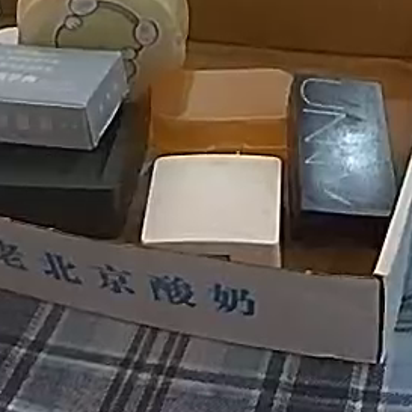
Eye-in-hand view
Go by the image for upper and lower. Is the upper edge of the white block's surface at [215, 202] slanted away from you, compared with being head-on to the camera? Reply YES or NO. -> YES
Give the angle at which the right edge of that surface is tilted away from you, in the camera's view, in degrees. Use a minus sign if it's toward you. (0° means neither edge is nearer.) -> -6
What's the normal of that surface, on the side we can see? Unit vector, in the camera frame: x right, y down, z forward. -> [-0.07, -0.77, -0.63]
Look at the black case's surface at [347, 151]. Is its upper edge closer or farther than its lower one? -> farther
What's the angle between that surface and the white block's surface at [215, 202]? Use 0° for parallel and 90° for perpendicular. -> 13°
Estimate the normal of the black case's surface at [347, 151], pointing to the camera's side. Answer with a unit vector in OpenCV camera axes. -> [0.07, -0.64, -0.77]
